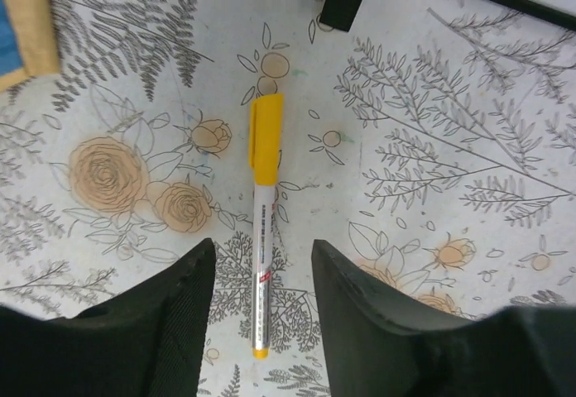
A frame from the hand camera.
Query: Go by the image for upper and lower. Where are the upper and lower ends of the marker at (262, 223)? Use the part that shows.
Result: (264, 93) and (260, 358)
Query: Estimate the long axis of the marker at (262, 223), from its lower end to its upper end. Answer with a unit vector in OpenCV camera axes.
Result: (0.03, -0.96, -0.26)
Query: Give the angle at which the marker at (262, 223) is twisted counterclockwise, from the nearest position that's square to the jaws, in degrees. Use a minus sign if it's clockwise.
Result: -2
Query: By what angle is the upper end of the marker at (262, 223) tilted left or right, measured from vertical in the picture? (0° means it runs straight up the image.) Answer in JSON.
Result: {"direction": "right", "degrees": 1}
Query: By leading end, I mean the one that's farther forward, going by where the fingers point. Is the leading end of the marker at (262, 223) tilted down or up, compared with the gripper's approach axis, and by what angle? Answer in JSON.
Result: {"direction": "up", "degrees": 56}
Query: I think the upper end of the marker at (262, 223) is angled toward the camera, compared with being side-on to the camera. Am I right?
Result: Yes.
